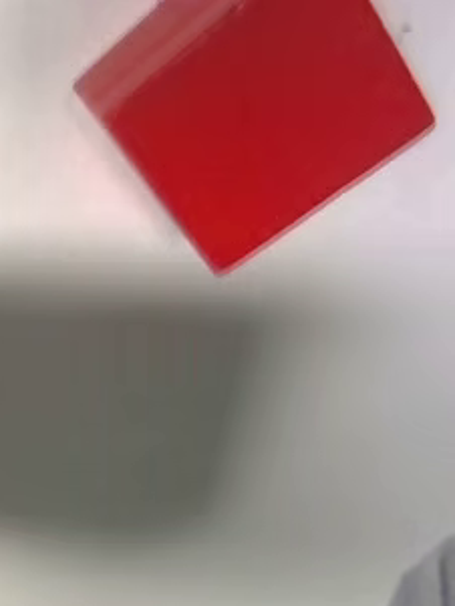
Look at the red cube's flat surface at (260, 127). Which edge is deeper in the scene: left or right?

Right

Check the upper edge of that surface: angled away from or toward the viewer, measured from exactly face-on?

Toward

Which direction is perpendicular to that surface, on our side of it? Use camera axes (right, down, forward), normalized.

x=0.30, y=0.37, z=-0.88

